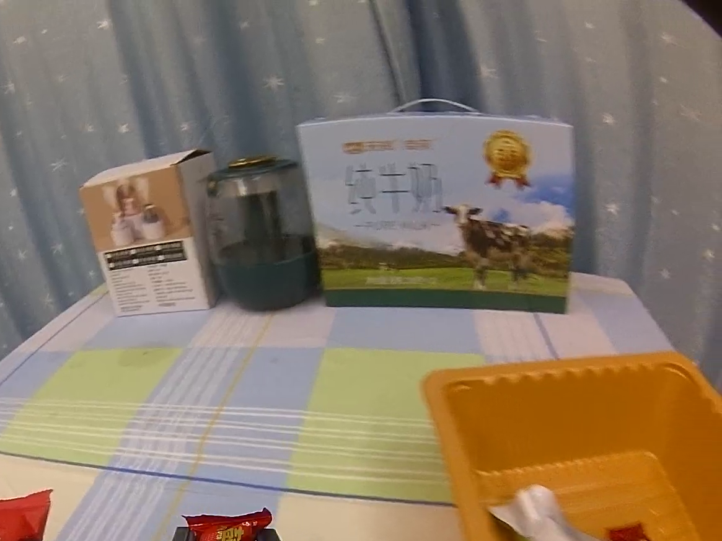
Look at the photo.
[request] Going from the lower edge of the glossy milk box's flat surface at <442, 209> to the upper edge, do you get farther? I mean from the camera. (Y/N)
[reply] N
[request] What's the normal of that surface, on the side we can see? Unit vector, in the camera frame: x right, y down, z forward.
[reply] (-0.10, 0.33, -0.94)
